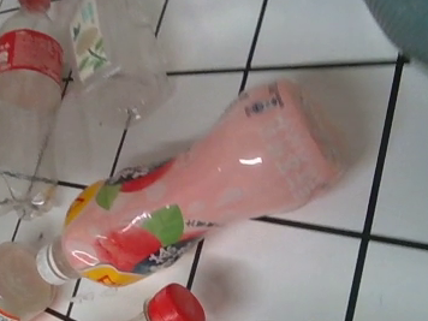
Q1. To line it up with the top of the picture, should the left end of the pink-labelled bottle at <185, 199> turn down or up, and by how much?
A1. Turn it up by 28 degrees.

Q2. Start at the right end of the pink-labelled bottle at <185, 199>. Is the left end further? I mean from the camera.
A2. Yes.

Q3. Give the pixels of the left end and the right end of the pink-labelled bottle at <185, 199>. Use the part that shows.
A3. <43, 275> and <326, 124>

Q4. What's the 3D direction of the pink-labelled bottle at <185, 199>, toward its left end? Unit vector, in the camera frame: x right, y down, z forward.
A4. (-0.81, 0.46, 0.37)

